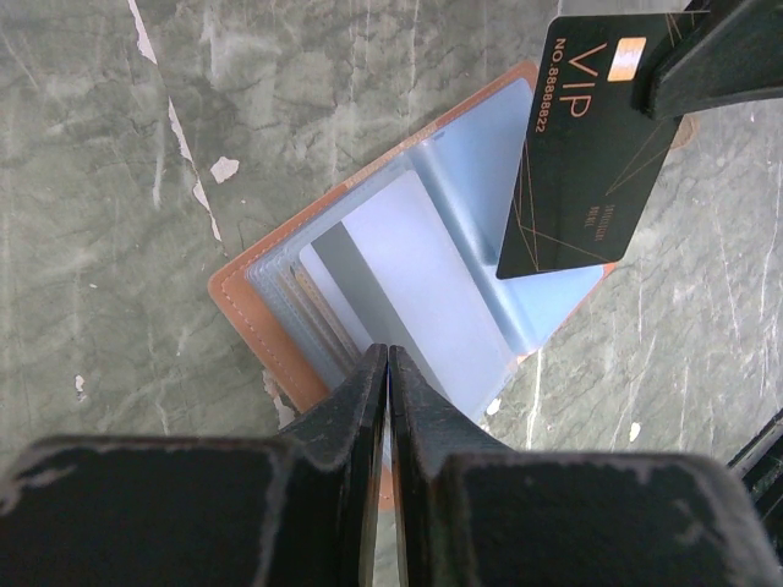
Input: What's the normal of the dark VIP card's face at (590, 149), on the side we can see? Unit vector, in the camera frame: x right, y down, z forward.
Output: [0.24, 0.63, -0.74]
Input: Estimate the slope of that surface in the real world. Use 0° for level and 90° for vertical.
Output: 37 degrees
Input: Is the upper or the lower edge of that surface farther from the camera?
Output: The lower edge
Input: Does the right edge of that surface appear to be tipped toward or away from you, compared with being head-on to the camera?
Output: Away from me
